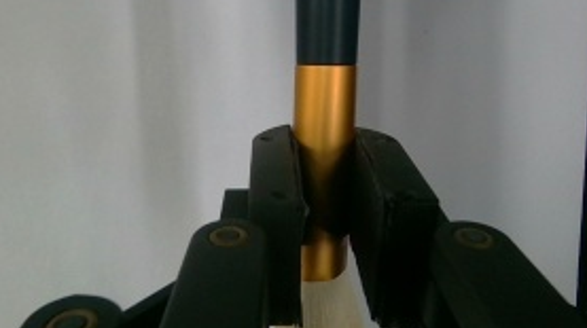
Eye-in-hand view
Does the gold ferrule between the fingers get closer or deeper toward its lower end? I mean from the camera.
deeper
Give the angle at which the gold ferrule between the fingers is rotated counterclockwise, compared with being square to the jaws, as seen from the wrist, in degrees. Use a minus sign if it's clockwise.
4
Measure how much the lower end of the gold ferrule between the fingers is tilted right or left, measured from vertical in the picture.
right by 1 degree
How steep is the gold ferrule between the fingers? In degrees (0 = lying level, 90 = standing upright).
18 degrees
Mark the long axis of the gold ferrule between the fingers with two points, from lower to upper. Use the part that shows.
(328,280) and (324,65)
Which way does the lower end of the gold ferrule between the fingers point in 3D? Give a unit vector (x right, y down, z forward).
(0.05, 0.88, 0.48)
